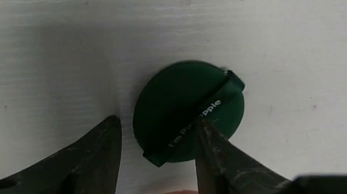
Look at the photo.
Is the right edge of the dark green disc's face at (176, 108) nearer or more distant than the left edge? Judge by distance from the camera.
more distant

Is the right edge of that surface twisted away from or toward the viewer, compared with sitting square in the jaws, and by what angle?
7 degrees away from the viewer

